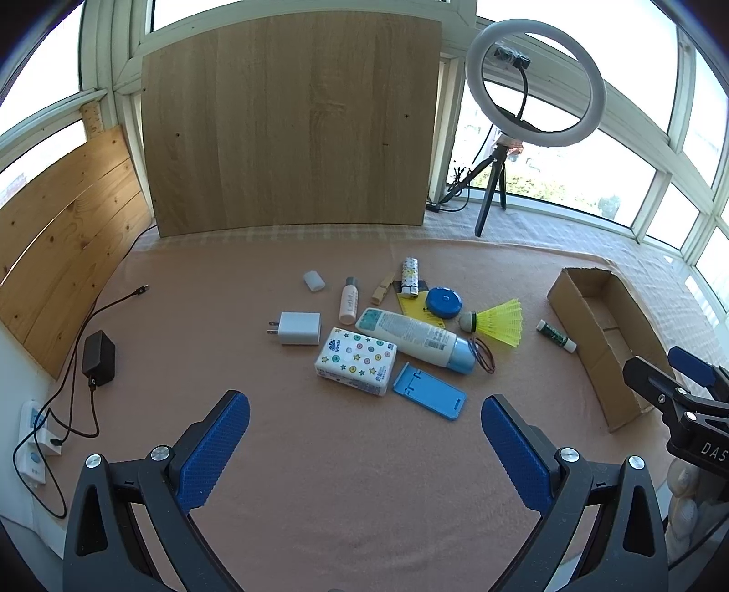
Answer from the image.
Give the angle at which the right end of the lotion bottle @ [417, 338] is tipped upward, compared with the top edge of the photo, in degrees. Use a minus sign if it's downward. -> -23
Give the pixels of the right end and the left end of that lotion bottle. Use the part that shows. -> [475, 363] and [359, 313]
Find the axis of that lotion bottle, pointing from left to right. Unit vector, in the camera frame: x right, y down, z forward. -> [0.88, 0.35, -0.33]
